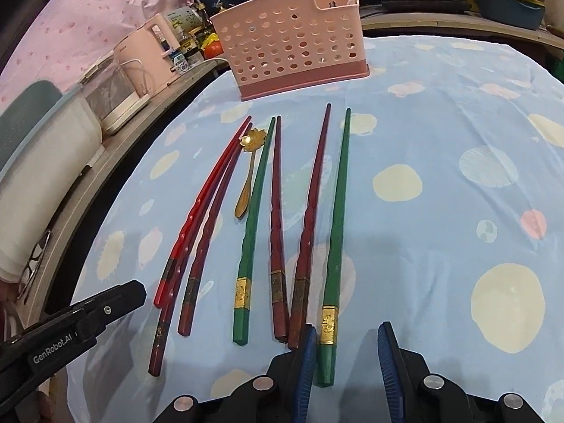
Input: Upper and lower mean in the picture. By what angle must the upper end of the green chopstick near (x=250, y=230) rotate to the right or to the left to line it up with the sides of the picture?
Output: turn it left by 9 deg
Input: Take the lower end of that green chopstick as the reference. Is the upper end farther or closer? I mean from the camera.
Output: farther
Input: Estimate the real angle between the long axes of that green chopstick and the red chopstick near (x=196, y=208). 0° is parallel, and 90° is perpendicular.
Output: 11 deg
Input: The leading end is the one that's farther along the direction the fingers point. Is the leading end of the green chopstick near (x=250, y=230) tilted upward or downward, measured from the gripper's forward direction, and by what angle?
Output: up by 45 deg
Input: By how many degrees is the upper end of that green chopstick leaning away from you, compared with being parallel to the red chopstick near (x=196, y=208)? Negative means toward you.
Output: 7
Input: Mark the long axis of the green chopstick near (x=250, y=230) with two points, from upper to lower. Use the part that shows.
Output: (x=274, y=117) and (x=239, y=345)
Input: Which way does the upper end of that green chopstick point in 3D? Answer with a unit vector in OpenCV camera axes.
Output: [0.05, -0.74, 0.68]
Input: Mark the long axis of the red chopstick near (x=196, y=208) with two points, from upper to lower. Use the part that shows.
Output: (x=251, y=117) and (x=156, y=307)
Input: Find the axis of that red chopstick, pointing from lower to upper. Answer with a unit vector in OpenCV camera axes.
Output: [0.24, -0.77, 0.60]
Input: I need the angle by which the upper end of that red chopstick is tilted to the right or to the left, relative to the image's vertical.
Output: right by 26 deg
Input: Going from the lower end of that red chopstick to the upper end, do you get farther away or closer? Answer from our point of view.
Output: farther away
